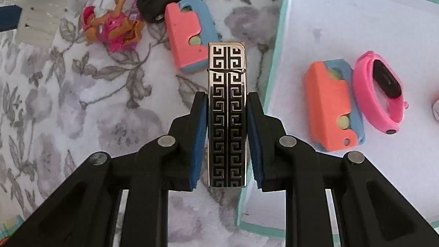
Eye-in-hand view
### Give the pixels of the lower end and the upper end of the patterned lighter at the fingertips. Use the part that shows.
(228,187) and (226,42)

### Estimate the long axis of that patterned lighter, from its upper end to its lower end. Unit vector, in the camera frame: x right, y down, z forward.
x=0.01, y=0.99, z=0.11

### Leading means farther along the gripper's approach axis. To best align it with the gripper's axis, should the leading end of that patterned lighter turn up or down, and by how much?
Turn it down by 60°

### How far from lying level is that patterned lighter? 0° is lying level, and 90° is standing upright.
12°

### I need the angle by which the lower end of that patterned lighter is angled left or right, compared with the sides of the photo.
Right by 1°

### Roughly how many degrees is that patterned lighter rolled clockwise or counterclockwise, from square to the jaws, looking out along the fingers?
Counterclockwise by 1°

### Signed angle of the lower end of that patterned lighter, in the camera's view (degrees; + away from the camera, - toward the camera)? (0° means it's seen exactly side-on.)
5

